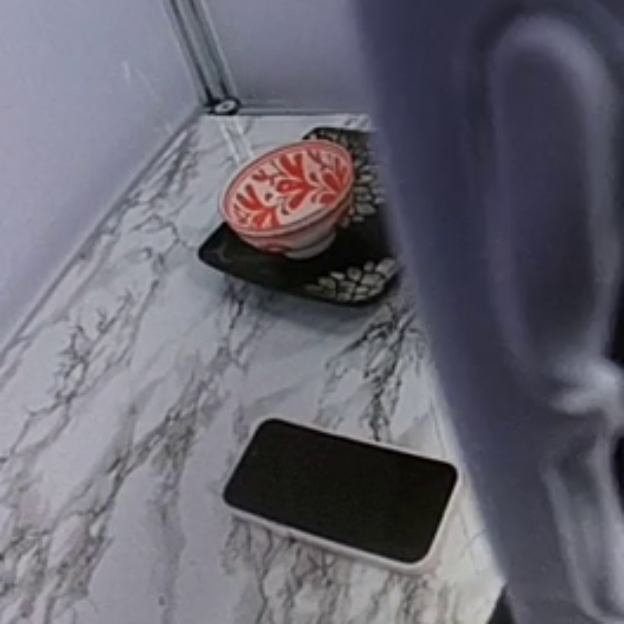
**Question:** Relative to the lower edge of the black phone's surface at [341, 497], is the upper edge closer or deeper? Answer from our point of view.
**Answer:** deeper

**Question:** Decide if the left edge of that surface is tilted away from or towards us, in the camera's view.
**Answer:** away

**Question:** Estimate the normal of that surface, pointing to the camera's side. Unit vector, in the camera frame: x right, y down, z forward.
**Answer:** x=-0.36, y=-0.65, z=-0.67

